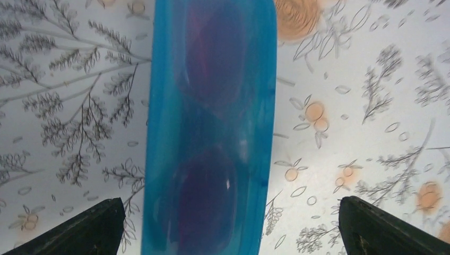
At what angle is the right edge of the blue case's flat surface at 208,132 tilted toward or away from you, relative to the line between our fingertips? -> 10° away from me.
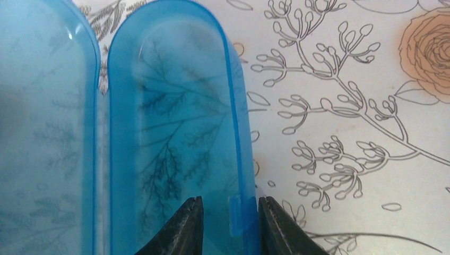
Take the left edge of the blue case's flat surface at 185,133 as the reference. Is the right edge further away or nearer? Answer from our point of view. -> Nearer.
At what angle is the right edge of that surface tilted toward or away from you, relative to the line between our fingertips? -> 8° toward me.
